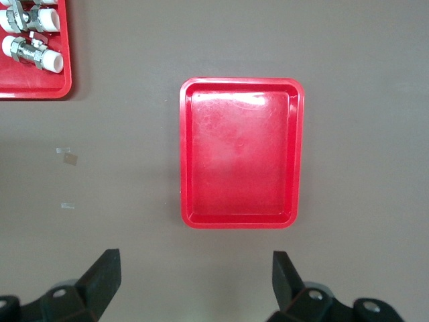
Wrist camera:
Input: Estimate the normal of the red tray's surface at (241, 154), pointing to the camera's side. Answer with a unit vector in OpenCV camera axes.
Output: x=0.01, y=0.15, z=-0.99
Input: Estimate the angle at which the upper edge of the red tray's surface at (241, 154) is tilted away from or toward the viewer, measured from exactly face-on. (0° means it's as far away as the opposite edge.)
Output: 7 deg toward
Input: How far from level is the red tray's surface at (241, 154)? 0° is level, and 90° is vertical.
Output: 0 deg
